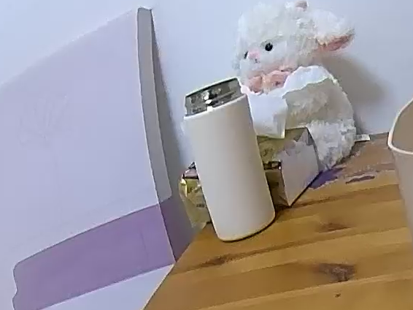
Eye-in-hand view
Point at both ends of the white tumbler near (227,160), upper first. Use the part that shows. (212,84) and (246,236)
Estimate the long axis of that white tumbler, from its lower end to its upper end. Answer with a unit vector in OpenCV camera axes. x=-0.29, y=-0.94, z=-0.20
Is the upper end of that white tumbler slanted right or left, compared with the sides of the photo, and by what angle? Left by 13 degrees
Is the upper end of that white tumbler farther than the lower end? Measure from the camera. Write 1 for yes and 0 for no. 0
